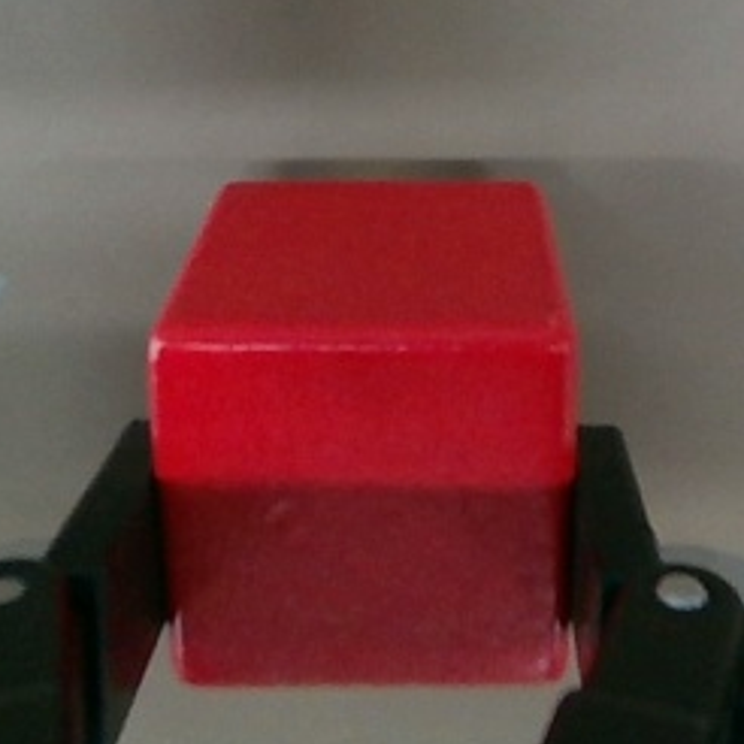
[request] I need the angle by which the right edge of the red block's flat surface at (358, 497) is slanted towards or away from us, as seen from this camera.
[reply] towards us by 4 degrees
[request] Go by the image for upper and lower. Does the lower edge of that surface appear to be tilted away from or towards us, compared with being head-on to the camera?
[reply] away from us
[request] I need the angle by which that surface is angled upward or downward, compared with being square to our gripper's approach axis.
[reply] downward by 6 degrees
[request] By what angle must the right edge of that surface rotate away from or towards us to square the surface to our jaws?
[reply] 0 degrees
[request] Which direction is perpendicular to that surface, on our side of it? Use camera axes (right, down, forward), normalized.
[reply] (-0.05, 0.45, -0.89)
